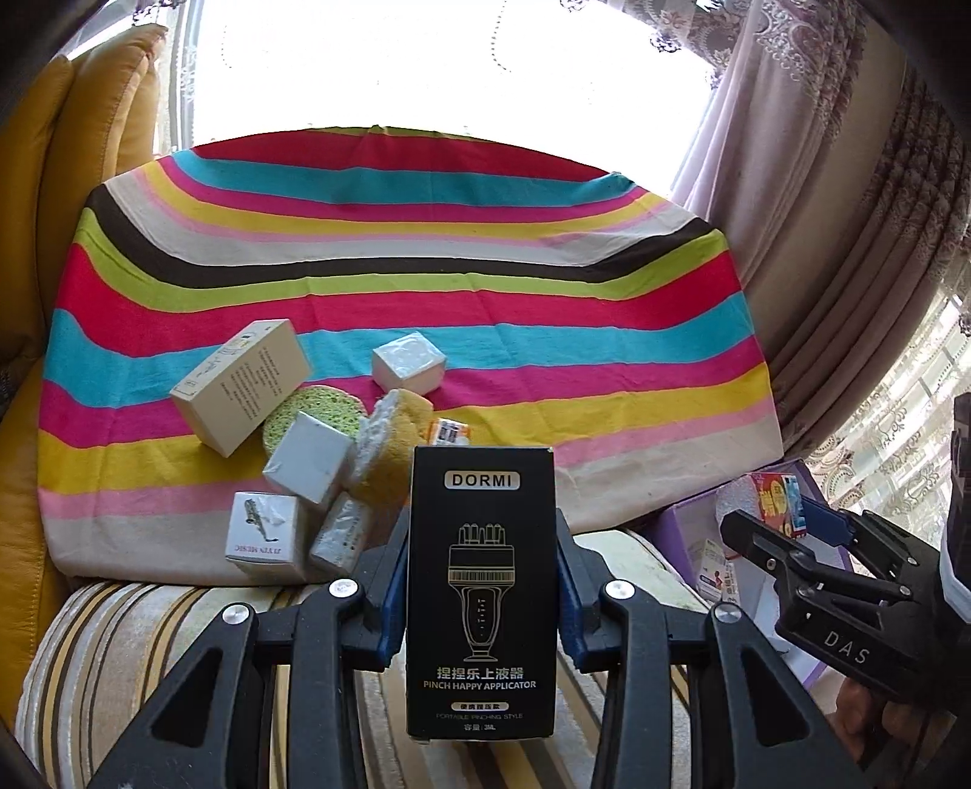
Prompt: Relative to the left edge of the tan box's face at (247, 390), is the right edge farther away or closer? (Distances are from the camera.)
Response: Farther away.

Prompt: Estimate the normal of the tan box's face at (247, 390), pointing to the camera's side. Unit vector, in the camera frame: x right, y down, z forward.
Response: (0.89, 0.12, -0.43)

